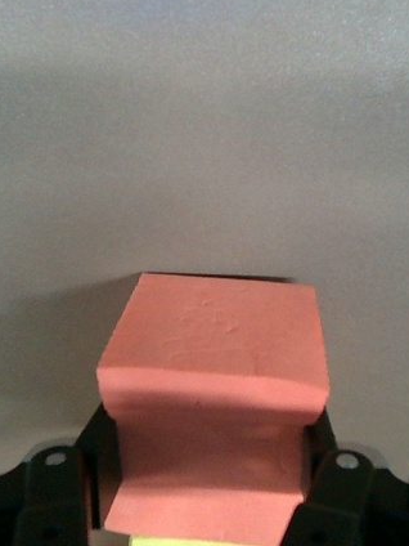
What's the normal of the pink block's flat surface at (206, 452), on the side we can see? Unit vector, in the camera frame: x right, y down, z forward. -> (-0.11, 0.38, -0.92)
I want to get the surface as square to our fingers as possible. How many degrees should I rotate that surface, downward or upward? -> Turn it up by 14 degrees.
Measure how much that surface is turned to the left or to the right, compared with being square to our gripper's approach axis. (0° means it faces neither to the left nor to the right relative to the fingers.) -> Left by 2 degrees.
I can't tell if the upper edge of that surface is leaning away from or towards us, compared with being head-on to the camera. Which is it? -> Towards.
